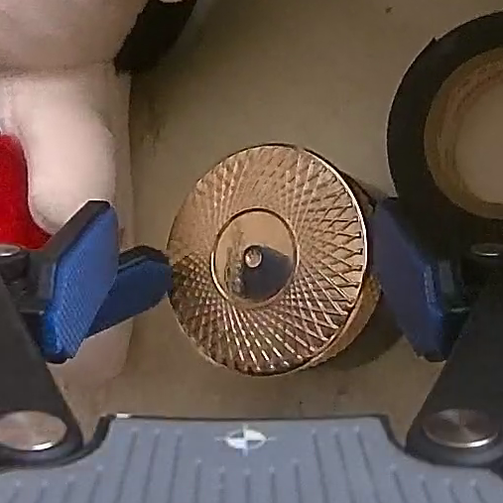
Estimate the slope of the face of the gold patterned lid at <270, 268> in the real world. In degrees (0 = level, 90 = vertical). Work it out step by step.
Normal (right, down, forward): [-0.52, -0.02, -0.85]
Up: [-0.54, -0.11, -0.83]
Result: 6°
